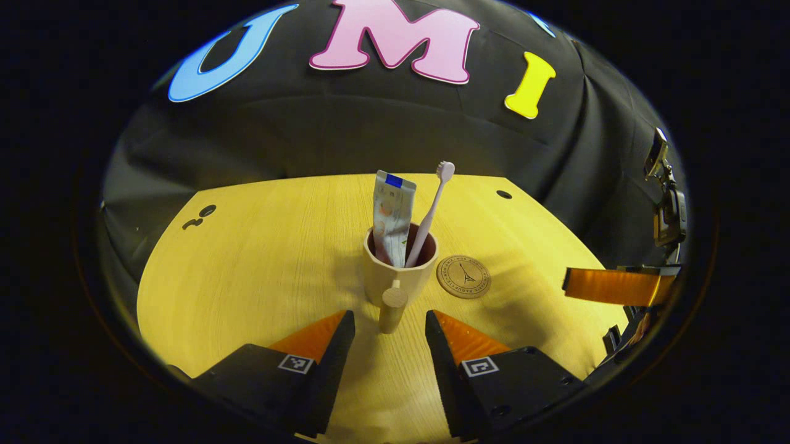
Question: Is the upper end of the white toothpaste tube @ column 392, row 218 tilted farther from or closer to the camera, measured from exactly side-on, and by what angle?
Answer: Closer by 24 deg.

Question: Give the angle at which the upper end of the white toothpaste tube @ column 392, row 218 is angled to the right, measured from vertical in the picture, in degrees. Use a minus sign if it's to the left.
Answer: 3

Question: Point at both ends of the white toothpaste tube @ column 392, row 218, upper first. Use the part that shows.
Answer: column 395, row 170 and column 390, row 267

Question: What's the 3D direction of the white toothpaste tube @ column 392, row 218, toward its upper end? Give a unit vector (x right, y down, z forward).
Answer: (0.05, -0.92, -0.40)

